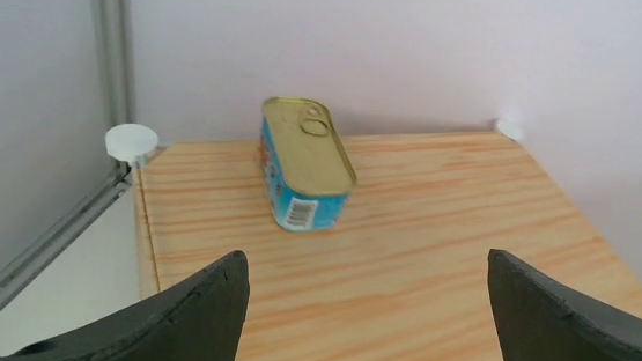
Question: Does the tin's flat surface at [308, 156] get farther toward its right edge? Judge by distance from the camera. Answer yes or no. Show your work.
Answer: Normal (right, down, forward): (0.27, -0.66, -0.70)
Result: Yes

